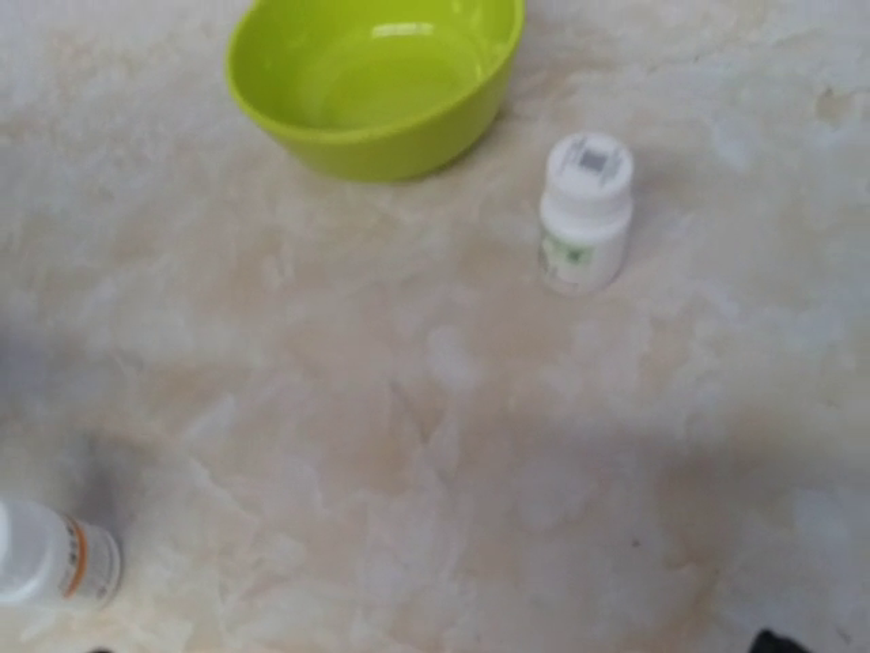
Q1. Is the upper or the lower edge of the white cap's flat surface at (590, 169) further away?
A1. Upper

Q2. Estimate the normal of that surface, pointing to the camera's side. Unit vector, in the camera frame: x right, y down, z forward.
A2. (-0.15, -0.42, -0.89)

